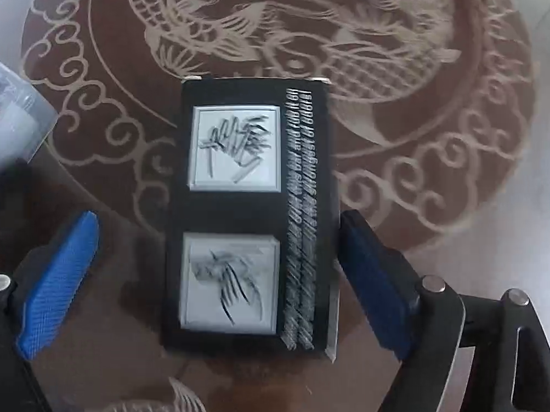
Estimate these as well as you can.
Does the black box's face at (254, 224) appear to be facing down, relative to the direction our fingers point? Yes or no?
No

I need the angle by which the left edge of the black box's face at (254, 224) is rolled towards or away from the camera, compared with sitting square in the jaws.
Away by 9 deg

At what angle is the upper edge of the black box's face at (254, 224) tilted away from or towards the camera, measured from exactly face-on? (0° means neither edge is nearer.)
Away by 5 deg

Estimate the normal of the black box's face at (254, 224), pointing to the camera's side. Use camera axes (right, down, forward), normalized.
[0.03, -0.14, -0.99]

